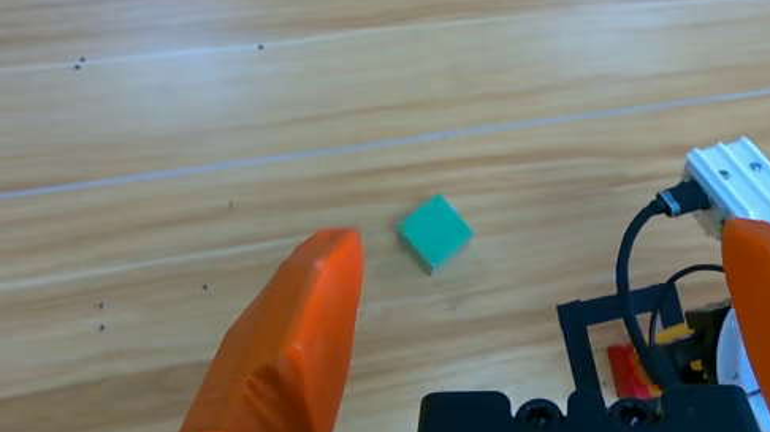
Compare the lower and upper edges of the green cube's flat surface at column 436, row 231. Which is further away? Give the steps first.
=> Normal (right, down, forward): x=-0.03, y=-0.25, z=-0.97
Result: the upper edge
